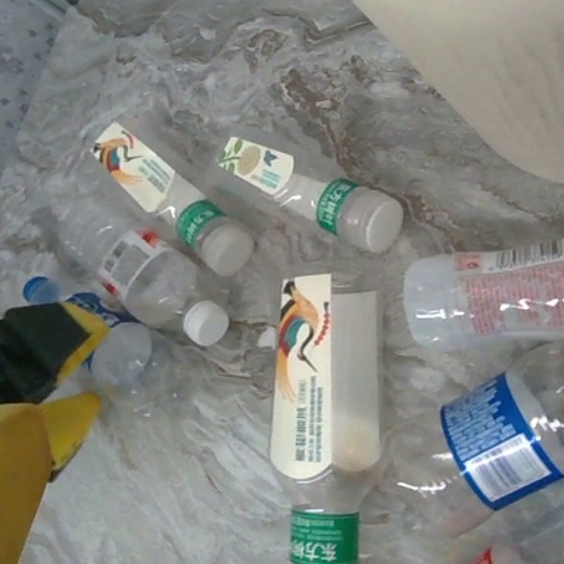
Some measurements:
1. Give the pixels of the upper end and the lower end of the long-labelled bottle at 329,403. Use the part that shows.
329,264 and 329,563
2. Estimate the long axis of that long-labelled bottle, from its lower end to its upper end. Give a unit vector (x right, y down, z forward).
(0.01, -0.99, 0.13)
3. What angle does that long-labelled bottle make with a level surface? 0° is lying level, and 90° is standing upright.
8°
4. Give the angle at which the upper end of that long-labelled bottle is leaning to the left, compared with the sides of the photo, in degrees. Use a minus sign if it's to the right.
0
